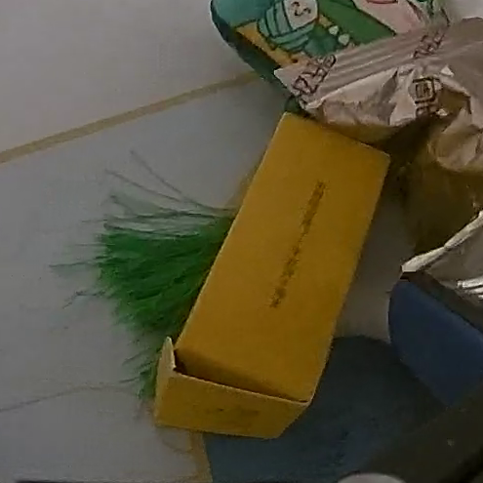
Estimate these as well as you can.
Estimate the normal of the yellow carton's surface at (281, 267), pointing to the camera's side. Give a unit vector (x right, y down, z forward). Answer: x=0.15, y=-0.49, z=-0.86
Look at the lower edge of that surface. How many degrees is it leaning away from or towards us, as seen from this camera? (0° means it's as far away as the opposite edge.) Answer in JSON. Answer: {"direction": "towards", "degrees": 28}
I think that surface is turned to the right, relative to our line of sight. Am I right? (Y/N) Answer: Y
